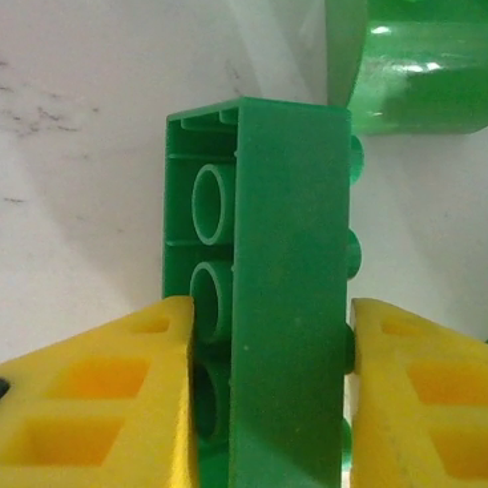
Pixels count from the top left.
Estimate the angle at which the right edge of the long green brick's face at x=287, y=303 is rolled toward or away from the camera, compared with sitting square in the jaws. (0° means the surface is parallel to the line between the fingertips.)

Away by 19 degrees.

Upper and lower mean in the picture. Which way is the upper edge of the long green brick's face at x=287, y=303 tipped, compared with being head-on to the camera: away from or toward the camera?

Toward.

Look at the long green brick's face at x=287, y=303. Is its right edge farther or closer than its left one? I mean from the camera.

Farther.

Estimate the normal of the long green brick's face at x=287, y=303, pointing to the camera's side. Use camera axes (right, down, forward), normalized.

x=0.26, y=0.12, z=-0.96

